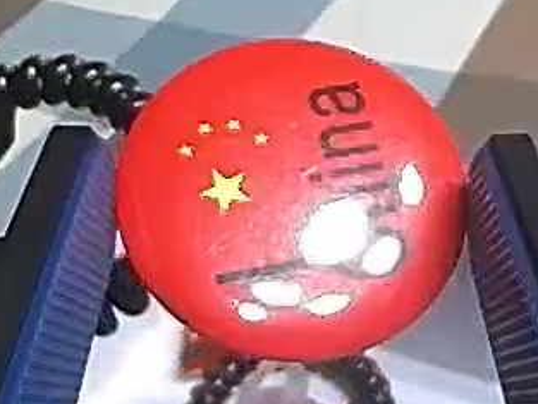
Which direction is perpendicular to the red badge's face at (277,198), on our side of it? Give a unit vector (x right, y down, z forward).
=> [0.05, -0.36, -0.93]
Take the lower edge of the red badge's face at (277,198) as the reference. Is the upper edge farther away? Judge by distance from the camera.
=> Yes
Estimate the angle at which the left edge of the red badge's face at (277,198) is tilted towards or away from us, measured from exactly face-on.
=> 3° towards us
